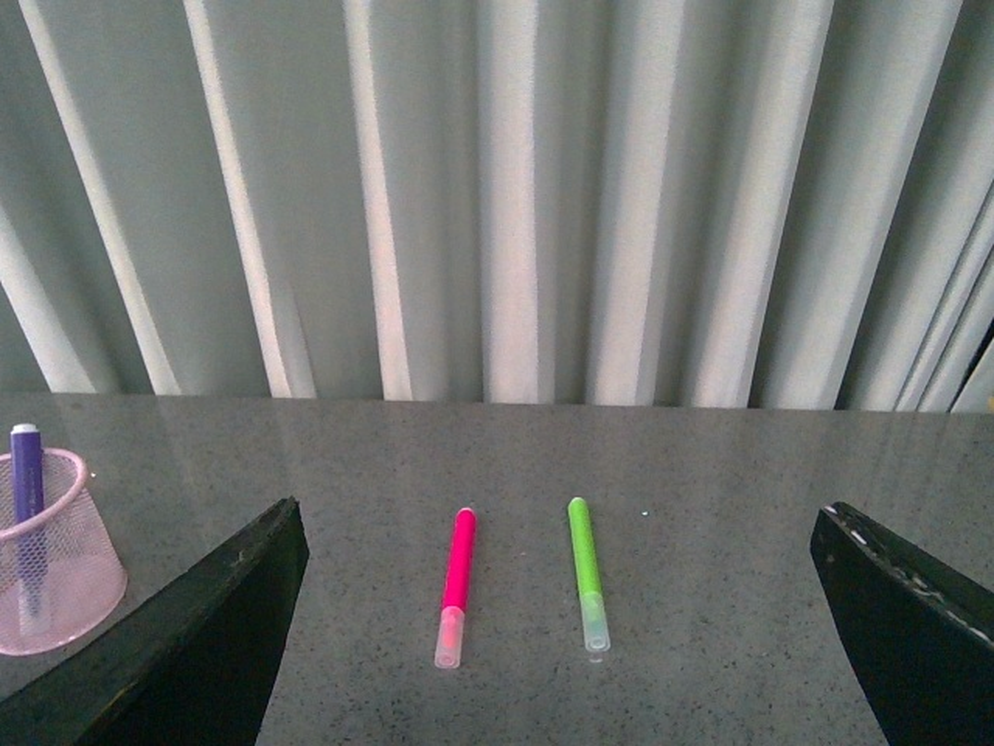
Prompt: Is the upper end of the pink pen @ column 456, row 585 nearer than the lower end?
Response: no

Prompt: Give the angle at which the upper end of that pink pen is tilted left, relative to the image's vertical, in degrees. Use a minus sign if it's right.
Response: -7

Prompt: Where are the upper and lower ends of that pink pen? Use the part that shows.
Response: column 466, row 508 and column 446, row 668

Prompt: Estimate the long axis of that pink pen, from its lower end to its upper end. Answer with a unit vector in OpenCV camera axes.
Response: [0.05, -0.49, 0.87]

